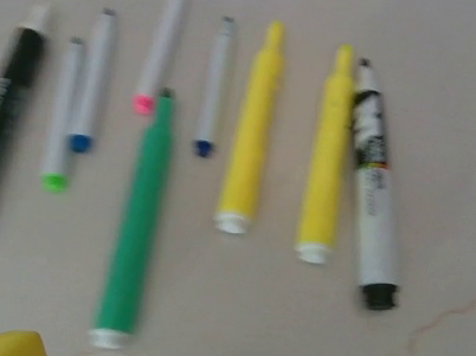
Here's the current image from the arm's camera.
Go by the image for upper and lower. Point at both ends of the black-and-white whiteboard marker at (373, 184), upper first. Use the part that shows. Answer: (365, 59) and (381, 310)
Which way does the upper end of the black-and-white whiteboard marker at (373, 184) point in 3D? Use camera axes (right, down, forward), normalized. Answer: x=0.06, y=-0.91, z=0.41
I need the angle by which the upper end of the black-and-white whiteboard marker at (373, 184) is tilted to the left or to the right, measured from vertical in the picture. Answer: 4 degrees to the left.
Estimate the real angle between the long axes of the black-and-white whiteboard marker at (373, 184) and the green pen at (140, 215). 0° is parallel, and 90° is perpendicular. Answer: 4 degrees.
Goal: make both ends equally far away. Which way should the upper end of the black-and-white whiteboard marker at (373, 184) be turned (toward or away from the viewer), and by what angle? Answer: Turn it 25 degrees toward the viewer.
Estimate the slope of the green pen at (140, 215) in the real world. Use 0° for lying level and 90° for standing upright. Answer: 0 degrees.
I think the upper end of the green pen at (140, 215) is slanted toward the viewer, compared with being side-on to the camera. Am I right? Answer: No.
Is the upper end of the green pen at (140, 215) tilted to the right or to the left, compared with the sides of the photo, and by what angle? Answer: 13 degrees to the right.
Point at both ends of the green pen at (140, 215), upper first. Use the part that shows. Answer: (170, 90) and (110, 348)
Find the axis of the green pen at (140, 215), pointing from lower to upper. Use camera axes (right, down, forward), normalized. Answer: x=0.13, y=-0.89, z=0.43
